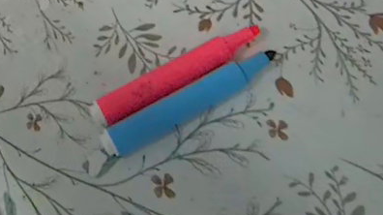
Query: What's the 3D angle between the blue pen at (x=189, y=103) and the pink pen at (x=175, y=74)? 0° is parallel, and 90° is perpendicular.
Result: 1°.
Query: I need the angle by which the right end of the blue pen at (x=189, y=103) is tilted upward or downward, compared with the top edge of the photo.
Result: Upward by 29°.
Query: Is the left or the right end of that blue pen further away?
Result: The right end.
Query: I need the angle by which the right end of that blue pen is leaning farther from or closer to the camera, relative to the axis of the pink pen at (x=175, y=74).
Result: Closer to the camera by 1°.
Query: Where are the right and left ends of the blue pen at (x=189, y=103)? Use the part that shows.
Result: (x=275, y=54) and (x=106, y=149)
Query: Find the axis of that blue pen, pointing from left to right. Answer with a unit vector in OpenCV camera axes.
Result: [0.84, -0.51, 0.18]
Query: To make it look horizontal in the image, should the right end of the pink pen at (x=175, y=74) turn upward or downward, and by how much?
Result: Turn it downward by 28°.
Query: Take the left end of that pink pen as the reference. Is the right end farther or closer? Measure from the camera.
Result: Farther.
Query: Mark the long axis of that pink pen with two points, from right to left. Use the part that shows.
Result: (x=261, y=29) and (x=94, y=118)
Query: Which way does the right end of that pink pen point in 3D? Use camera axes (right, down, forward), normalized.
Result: [0.85, -0.49, 0.19]
